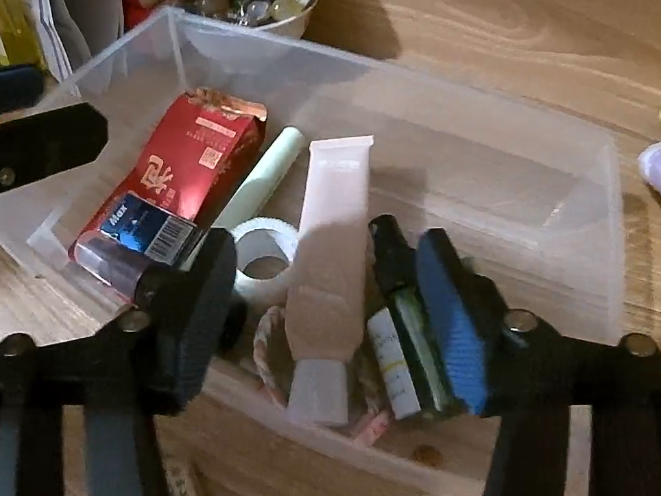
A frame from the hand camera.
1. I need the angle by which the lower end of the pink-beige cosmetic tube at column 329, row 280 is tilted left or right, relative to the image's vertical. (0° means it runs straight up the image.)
5 degrees left
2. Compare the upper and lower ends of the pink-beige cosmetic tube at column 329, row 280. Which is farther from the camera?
the upper end
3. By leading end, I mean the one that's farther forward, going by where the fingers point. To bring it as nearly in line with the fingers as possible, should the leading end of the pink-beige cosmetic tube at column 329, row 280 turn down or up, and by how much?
turn it 28 degrees down
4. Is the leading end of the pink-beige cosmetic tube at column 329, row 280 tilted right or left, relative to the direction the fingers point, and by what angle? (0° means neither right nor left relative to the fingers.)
5 degrees right
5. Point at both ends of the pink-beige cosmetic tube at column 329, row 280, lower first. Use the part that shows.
column 317, row 424 and column 340, row 133
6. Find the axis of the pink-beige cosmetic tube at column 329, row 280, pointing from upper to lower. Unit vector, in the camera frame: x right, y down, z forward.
[-0.06, 0.84, -0.54]
